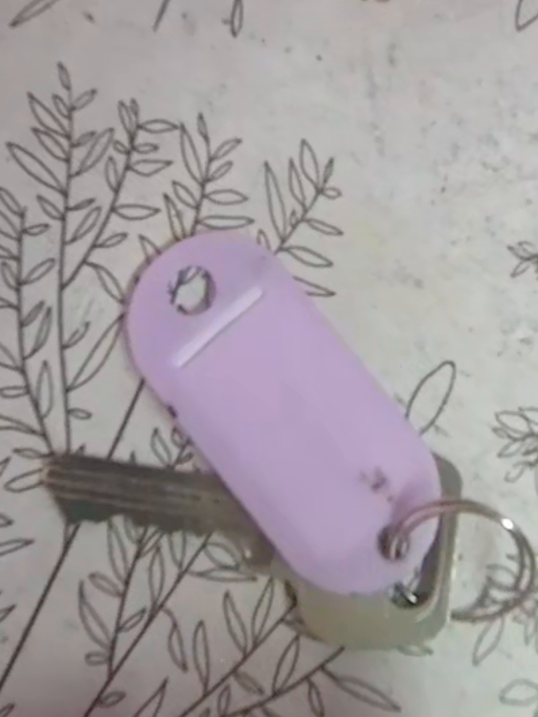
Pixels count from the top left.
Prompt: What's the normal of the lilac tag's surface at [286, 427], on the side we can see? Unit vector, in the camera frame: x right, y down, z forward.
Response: [-0.02, -0.14, -0.99]

